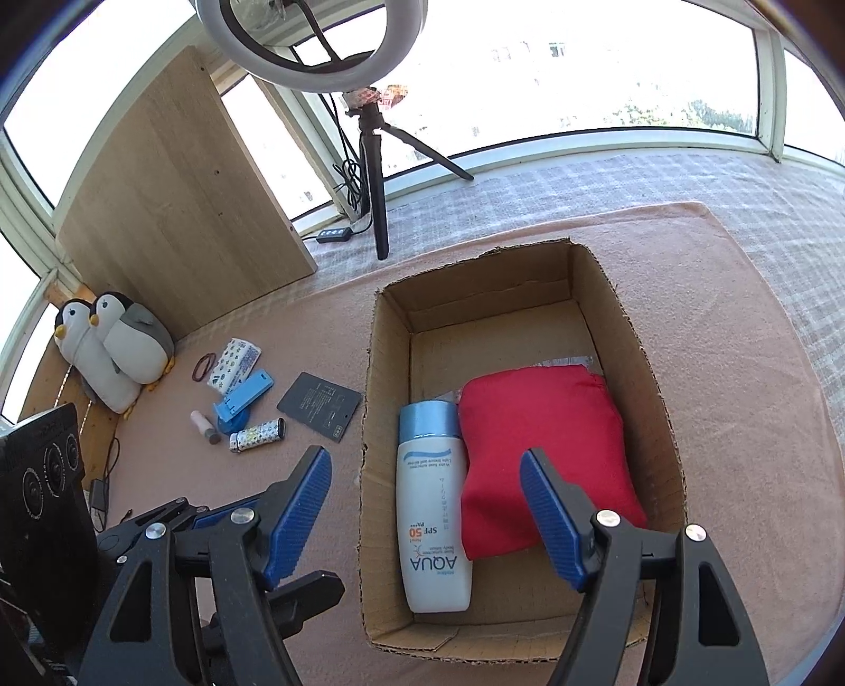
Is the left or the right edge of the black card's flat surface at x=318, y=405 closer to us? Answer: The right edge.
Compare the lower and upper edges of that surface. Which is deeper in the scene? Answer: The upper edge.
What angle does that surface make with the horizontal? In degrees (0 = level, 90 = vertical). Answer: 1 deg.
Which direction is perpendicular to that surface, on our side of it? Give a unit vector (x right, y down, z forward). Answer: [-0.36, -0.54, -0.76]
